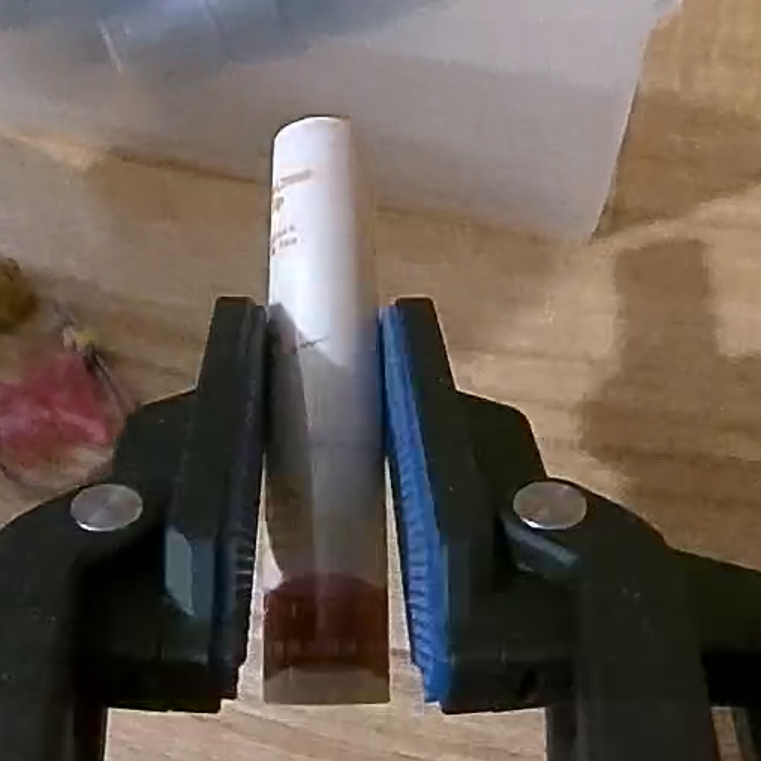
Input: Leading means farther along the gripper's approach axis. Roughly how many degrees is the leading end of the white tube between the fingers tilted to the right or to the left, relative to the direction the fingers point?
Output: Left by 1°
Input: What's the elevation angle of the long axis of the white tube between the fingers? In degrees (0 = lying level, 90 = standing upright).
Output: 0°
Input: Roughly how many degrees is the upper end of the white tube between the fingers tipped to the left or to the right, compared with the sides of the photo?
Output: Left by 2°
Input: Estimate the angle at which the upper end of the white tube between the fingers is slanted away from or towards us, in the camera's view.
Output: Away by 29°
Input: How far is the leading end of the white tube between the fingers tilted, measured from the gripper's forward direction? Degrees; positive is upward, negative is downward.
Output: 30
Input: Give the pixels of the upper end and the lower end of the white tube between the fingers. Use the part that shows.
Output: x=316, y=117 and x=334, y=703
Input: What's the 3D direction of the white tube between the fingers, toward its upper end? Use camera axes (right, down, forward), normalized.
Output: x=-0.06, y=-0.88, z=0.47
